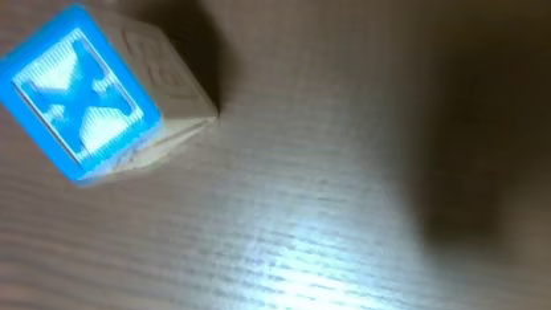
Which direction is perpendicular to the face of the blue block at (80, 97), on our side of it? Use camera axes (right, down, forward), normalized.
(-0.31, 0.09, -0.95)

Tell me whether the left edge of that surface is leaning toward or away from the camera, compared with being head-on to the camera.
away

